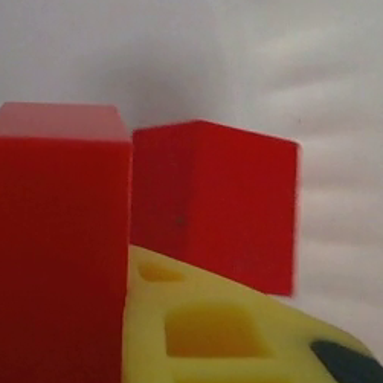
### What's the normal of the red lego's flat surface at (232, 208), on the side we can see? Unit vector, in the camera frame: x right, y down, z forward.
(0.56, 0.00, -0.83)

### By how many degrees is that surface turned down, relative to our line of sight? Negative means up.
1

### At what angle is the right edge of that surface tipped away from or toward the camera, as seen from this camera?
37° away.

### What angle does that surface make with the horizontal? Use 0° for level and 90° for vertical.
1°.

